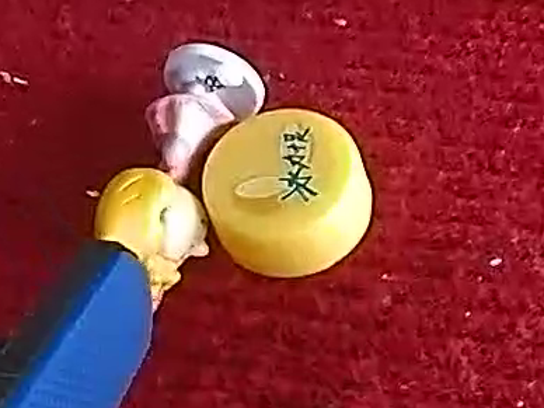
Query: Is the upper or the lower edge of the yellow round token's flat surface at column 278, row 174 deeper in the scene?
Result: The upper edge.
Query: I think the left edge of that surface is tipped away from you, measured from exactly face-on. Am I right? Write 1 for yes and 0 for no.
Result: 1
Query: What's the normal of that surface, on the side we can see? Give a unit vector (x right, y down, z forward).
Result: [-0.22, -0.51, -0.83]
